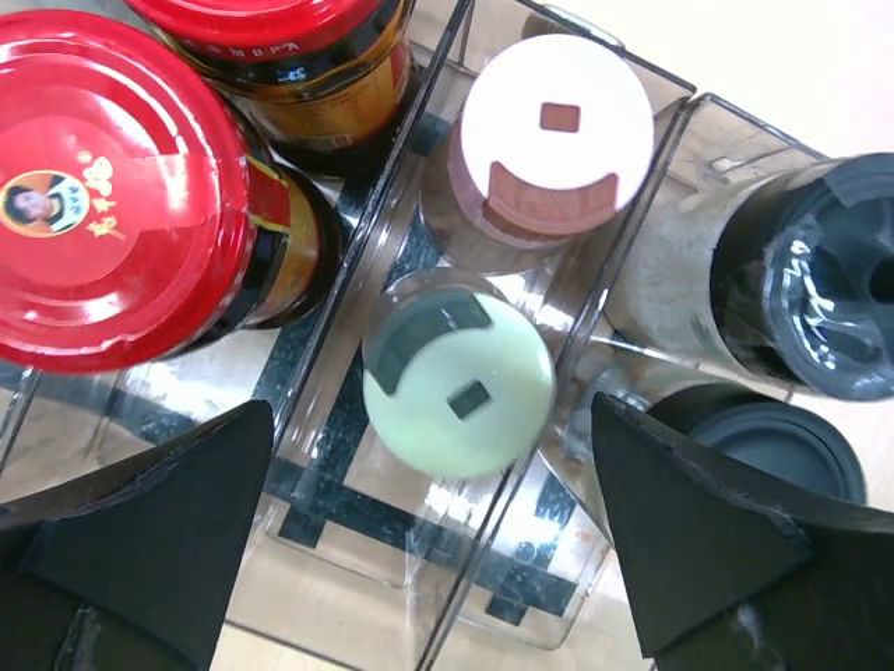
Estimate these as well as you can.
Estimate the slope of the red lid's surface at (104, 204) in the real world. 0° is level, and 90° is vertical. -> 0 deg
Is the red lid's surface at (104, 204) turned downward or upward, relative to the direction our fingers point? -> up
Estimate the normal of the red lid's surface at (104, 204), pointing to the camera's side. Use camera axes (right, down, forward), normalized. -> (0.06, 0.09, -0.99)
